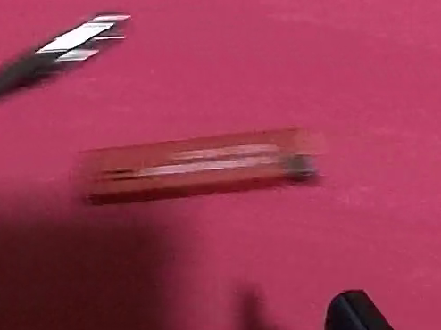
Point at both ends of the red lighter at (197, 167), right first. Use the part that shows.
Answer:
(317, 154) and (77, 180)
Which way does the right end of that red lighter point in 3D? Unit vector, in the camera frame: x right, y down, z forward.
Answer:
(0.99, -0.11, 0.05)
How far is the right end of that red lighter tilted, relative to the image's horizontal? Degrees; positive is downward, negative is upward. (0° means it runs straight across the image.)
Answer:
-6
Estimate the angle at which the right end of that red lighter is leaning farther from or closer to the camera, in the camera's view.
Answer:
0°
